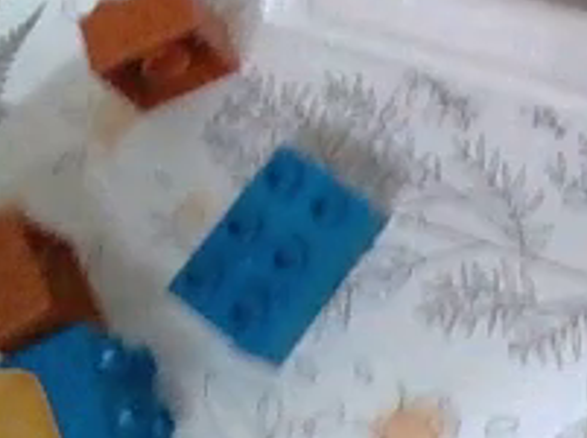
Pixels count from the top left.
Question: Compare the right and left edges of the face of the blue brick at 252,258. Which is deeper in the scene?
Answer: Left

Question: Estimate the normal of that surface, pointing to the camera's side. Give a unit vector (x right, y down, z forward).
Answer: [-0.34, -0.28, -0.90]

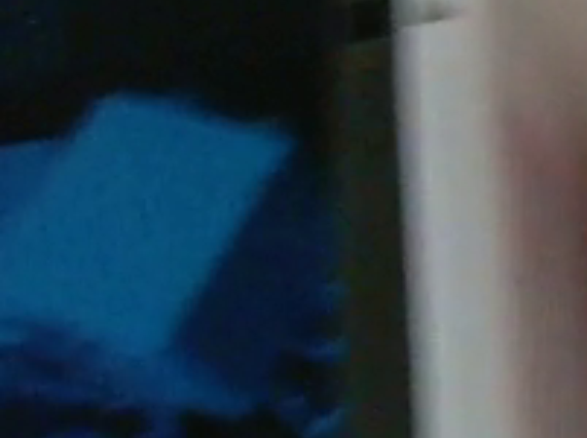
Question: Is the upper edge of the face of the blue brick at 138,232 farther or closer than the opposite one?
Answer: Farther

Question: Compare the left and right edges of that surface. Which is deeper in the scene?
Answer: Left

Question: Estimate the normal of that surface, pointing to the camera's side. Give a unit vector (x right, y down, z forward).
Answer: [-0.36, -0.45, -0.82]

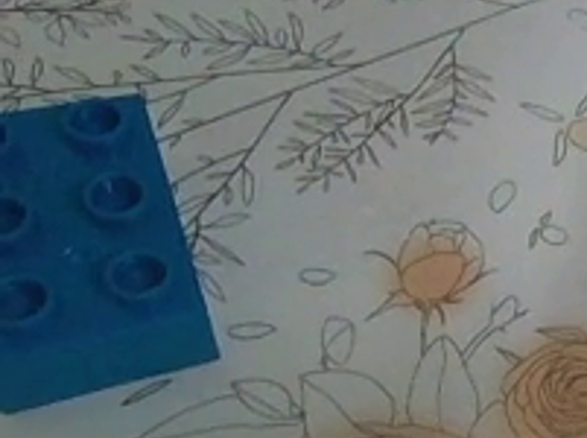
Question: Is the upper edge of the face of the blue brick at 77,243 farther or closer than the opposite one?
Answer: Farther

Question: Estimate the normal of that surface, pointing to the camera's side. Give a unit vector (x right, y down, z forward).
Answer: [-0.02, -0.53, -0.85]

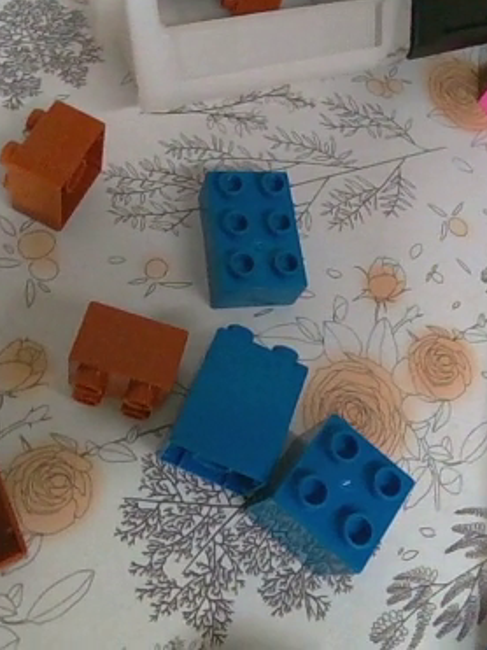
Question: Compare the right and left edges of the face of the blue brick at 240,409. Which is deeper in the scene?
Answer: Right

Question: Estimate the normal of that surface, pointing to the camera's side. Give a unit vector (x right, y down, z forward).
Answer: [0.21, -0.33, -0.92]

